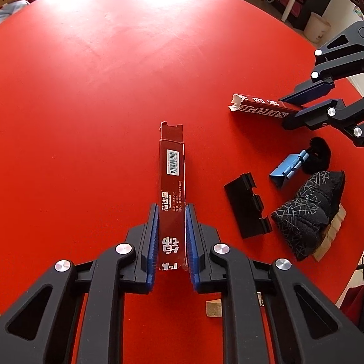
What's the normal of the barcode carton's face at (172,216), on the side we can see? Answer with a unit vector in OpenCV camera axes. [0.39, -0.23, -0.89]
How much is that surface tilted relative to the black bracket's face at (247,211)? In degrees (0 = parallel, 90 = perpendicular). 88°
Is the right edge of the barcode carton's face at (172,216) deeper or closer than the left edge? Deeper
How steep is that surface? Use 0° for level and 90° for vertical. 17°
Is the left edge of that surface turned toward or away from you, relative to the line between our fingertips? Toward
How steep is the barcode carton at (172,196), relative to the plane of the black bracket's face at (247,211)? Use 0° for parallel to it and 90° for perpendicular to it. 17°
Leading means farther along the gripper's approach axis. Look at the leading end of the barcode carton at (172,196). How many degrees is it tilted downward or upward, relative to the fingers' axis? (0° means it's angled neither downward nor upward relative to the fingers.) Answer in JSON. {"direction": "up", "degrees": 54}
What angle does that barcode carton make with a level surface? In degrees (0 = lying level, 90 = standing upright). 1°
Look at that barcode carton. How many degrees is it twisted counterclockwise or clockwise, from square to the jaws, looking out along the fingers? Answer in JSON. {"direction": "none", "degrees": 0}
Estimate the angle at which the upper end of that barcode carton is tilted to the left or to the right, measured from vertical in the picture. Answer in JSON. {"direction": "none", "degrees": 0}
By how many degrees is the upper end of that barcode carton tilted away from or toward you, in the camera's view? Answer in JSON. {"direction": "away", "degrees": 12}
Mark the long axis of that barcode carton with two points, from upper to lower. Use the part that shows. (171,121) and (172,271)
